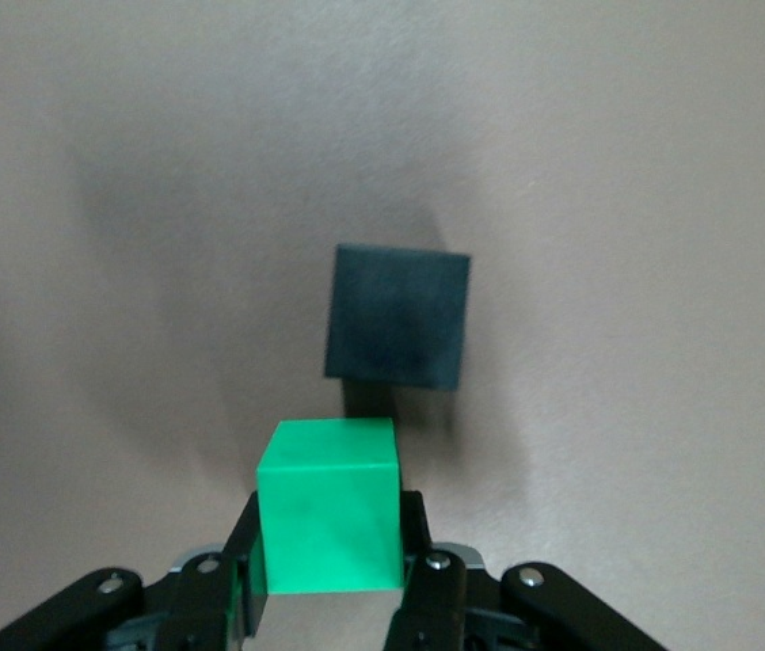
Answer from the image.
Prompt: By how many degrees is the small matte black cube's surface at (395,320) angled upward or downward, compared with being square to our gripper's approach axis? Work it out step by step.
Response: Normal (right, down, forward): x=-0.07, y=0.02, z=-1.00
Fingers: x=-0.03, y=-0.11, z=0.99
Result: up by 5 degrees

